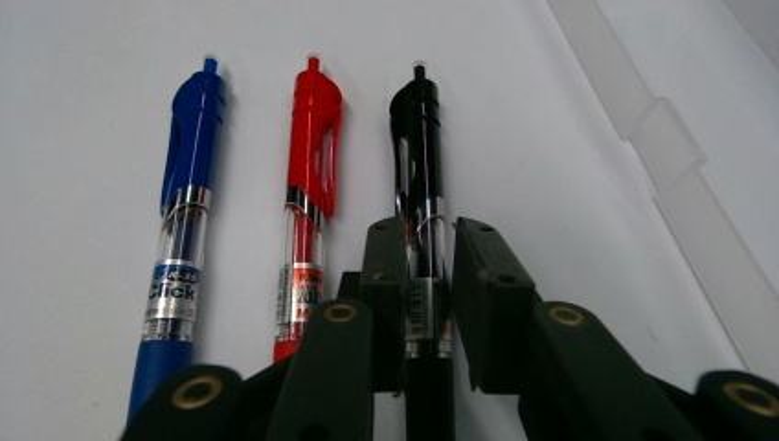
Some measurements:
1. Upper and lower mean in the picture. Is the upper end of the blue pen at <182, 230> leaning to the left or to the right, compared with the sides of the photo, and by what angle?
Right by 8 deg
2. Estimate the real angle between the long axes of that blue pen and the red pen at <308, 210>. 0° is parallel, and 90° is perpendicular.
6 deg
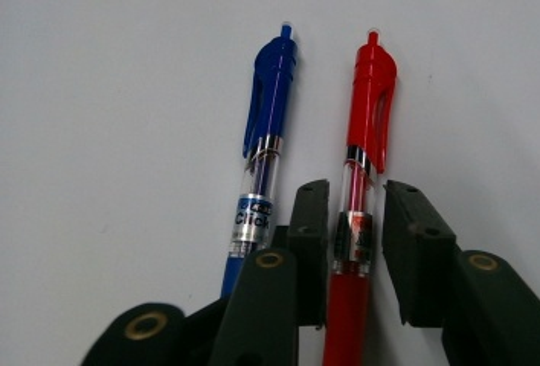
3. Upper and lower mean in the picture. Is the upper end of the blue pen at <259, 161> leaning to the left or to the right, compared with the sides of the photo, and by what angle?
Right by 9 deg
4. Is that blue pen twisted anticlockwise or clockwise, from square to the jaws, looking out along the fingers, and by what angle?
Clockwise by 5 deg
